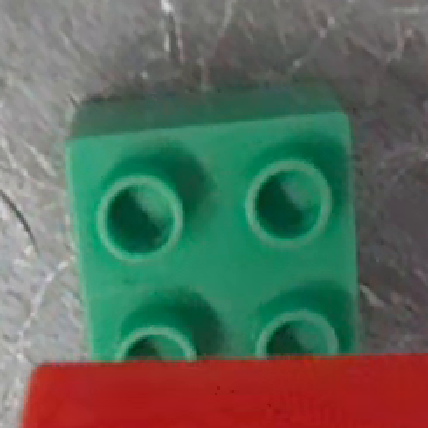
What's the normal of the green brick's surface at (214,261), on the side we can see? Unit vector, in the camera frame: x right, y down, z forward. [0.05, 0.19, -0.98]
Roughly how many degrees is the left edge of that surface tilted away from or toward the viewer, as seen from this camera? 3 degrees toward the viewer
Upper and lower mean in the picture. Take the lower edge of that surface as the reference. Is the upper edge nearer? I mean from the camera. yes
